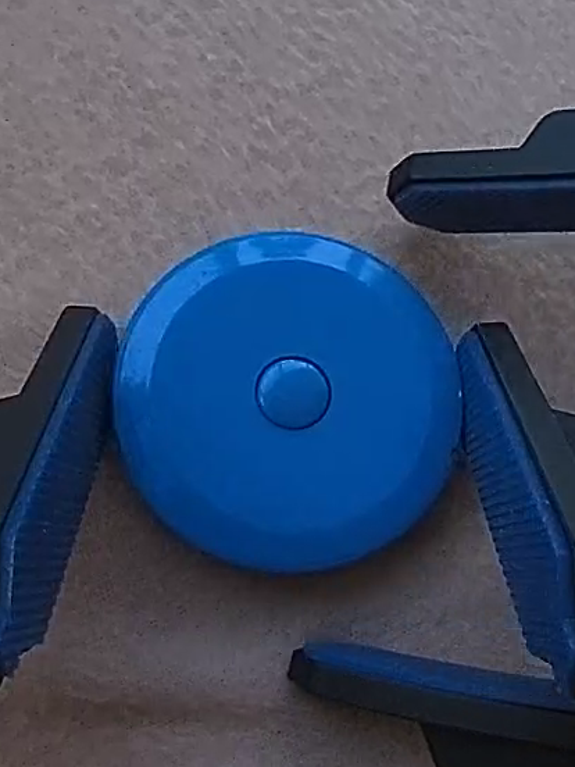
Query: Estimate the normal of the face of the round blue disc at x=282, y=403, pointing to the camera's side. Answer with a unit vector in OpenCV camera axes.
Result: (0.09, -0.17, -0.98)
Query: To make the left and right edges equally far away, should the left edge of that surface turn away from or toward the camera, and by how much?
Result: Turn it 5° away from the camera.
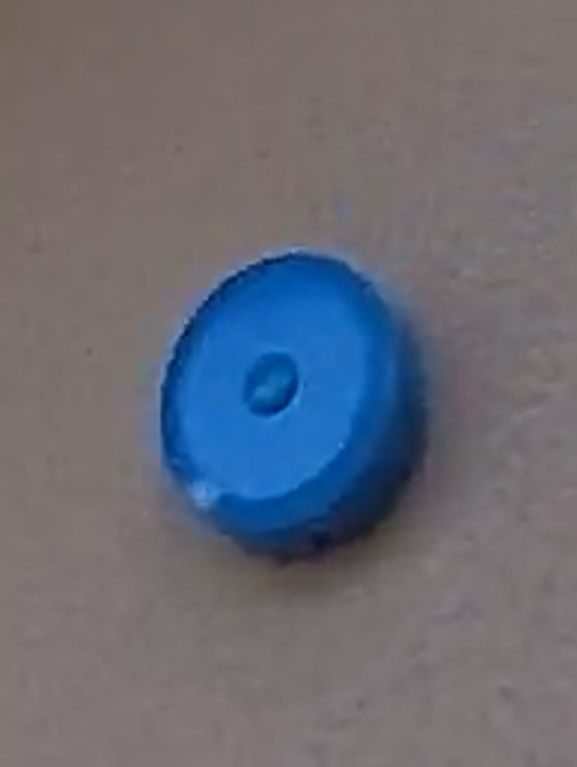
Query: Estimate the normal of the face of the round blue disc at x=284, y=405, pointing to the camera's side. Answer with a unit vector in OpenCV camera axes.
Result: (-0.46, -0.38, -0.80)
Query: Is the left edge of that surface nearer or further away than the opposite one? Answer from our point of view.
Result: Further away.
